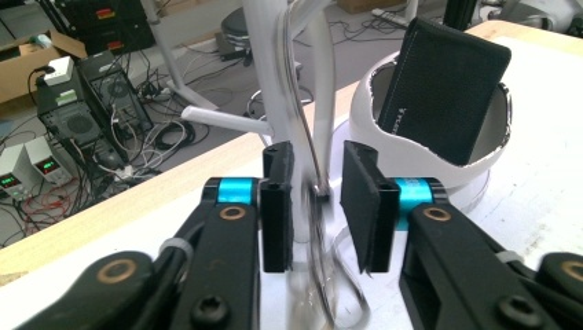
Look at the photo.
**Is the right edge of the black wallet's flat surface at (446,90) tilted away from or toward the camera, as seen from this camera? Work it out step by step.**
Normal (right, down, forward): [0.11, 0.31, -0.94]
Result: Away.

